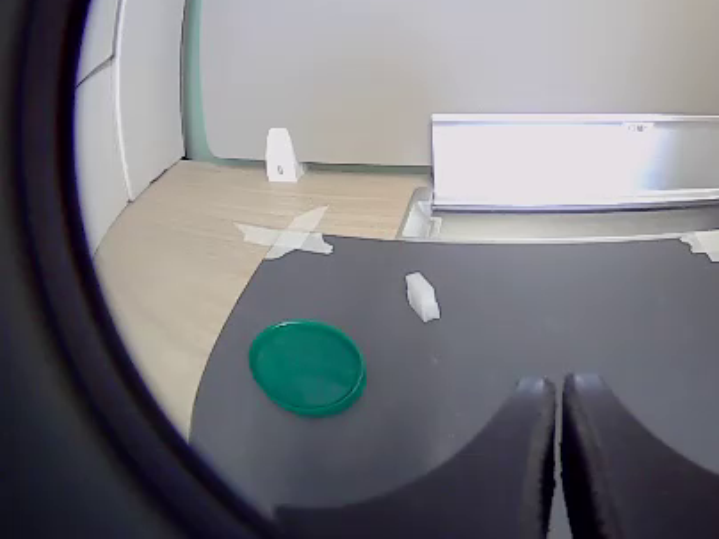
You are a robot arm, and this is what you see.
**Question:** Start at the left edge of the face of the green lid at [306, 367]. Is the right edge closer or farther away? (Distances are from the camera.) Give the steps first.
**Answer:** Normal (right, down, forward): x=-0.14, y=-0.83, z=-0.55
Result: Closer

